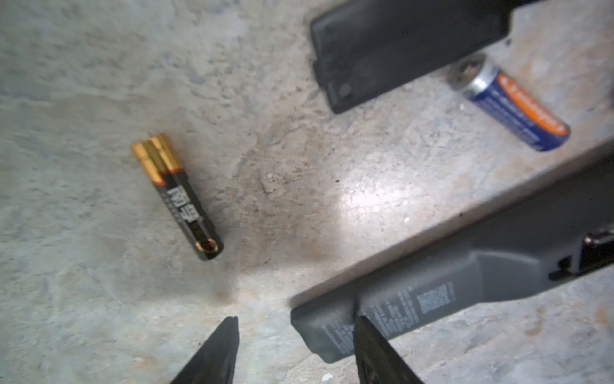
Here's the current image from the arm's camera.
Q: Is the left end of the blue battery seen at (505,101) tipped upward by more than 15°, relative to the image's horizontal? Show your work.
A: Ends: left (456,64); right (562,144)
Result: Yes.
